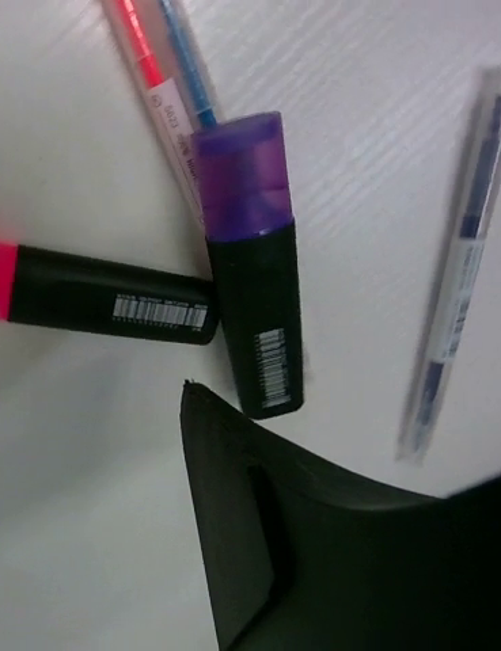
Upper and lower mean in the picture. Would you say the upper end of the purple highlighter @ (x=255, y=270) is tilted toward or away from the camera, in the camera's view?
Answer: toward
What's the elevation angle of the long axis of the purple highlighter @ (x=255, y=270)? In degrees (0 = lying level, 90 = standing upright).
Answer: 3°
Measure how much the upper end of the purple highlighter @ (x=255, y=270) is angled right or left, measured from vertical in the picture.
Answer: 7° left
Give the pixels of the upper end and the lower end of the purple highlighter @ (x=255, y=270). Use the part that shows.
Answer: (x=238, y=119) and (x=272, y=417)
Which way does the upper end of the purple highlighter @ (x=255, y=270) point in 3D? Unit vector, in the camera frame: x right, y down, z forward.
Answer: (-0.10, -0.85, -0.51)
